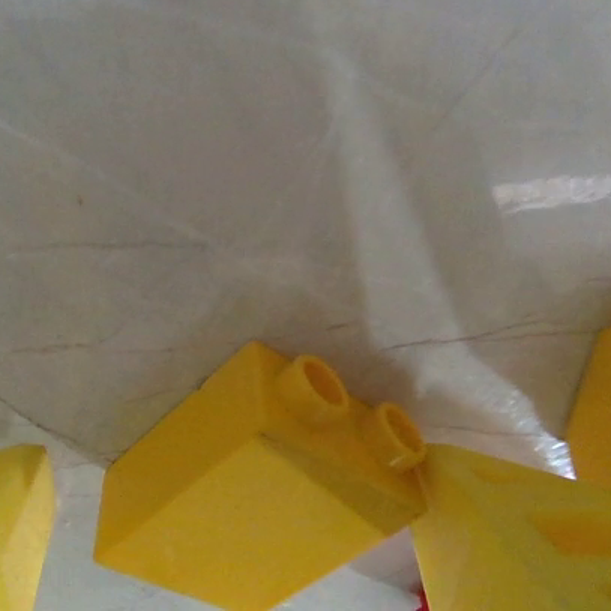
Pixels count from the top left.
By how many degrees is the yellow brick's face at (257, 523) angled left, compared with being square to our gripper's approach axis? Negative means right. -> -1
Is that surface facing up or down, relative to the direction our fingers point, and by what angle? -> 7 degrees down
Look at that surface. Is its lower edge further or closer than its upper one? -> further
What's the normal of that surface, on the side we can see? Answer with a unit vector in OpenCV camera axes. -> x=0.13, y=0.62, z=-0.78
